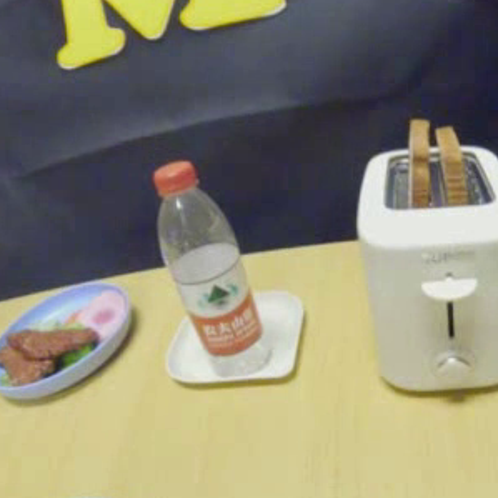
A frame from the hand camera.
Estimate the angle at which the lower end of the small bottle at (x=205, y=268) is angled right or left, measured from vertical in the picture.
right by 20°
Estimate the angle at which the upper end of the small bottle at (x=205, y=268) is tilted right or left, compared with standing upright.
0°
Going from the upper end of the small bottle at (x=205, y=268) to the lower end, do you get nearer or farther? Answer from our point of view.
farther
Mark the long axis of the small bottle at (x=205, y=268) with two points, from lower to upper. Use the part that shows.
(x=246, y=374) and (x=170, y=162)
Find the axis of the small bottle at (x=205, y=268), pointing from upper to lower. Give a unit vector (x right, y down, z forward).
[0.26, 0.91, 0.33]
